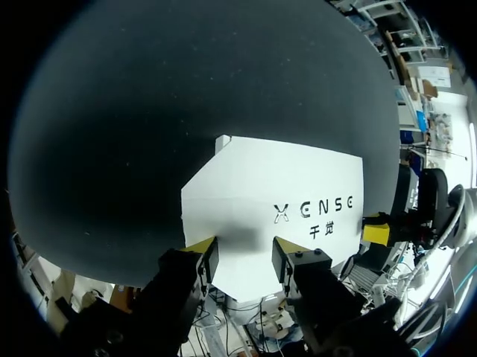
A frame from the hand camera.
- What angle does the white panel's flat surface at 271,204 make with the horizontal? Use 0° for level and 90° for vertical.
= 9 degrees
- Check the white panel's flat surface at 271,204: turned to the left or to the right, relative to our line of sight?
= right
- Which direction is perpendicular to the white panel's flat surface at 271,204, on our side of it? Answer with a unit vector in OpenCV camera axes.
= x=0.28, y=-0.01, z=-0.96
